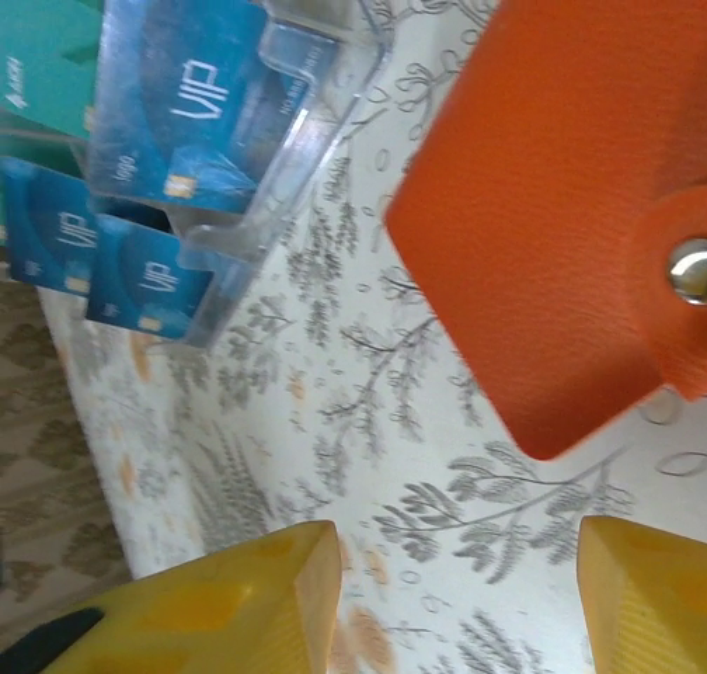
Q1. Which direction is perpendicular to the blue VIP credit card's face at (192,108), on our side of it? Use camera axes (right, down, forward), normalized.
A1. (0.14, 0.91, -0.38)

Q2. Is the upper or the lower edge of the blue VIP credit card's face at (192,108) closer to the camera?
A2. upper

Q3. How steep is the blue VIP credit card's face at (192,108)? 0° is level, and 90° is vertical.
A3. 74 degrees

